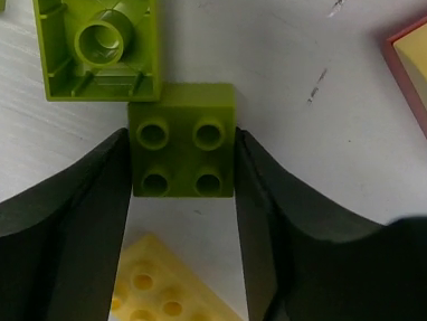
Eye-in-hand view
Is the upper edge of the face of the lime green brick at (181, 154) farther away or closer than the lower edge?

closer

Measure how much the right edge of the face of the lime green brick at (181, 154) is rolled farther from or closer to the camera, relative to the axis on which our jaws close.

0 deg

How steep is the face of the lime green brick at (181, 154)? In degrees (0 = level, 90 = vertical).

1 deg

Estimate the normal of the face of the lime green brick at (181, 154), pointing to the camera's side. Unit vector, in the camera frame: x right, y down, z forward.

x=0.03, y=0.49, z=-0.87

